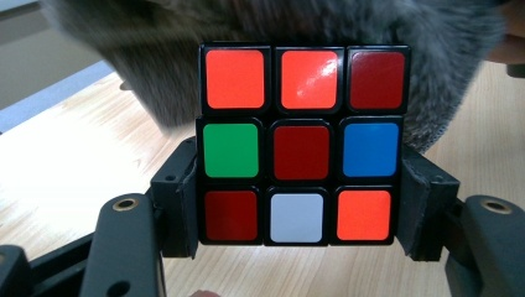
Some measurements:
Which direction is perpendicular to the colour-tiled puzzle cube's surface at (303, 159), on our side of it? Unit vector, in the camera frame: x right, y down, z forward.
x=-0.03, y=0.15, z=-0.99
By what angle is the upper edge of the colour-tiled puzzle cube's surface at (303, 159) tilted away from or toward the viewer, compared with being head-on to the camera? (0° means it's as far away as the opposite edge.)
Toward by 11 deg
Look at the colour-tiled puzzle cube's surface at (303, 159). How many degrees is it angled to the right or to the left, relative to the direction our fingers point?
Left by 2 deg
